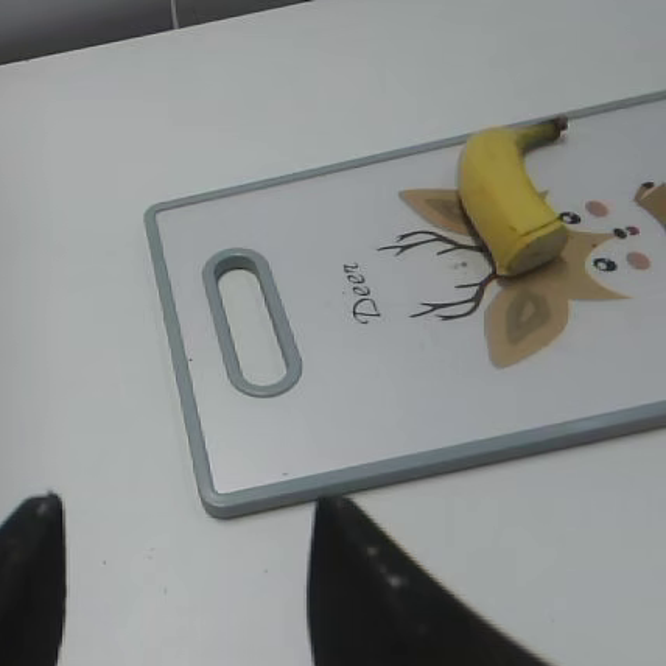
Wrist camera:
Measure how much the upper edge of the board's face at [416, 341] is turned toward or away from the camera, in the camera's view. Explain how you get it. Normal (right, down, forward): (0.04, -0.62, -0.78)
Result: Away by 38°.
